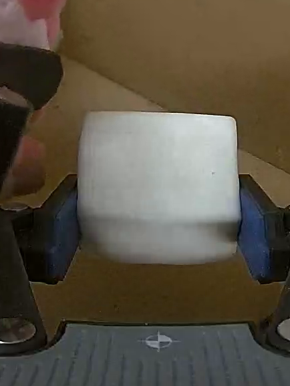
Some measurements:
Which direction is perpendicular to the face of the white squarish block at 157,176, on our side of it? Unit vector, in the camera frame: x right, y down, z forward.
[-0.03, -0.26, -0.97]
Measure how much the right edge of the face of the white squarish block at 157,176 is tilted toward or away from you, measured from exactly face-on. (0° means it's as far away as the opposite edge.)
0°
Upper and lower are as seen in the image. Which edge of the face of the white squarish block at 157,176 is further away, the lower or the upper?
the upper edge
